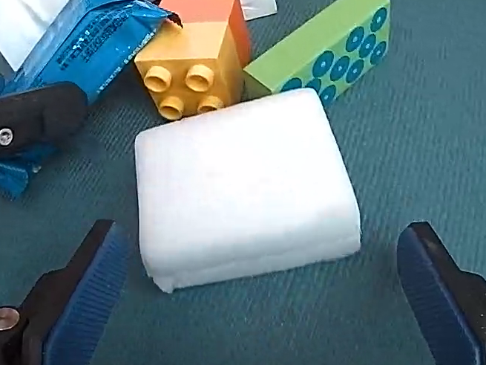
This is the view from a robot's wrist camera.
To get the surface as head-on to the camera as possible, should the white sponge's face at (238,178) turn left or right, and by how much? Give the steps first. Normal (right, down, forward): x=-0.19, y=-0.45, z=-0.87
Result: turn it right by 13 deg
